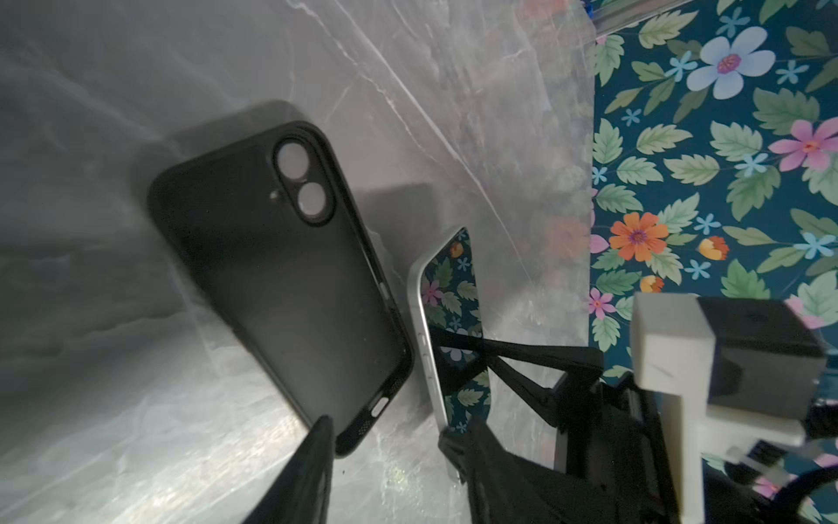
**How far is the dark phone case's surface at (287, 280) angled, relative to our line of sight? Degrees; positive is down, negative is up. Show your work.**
Normal (right, down, forward): x=0.76, y=0.05, z=-0.65
Result: 6

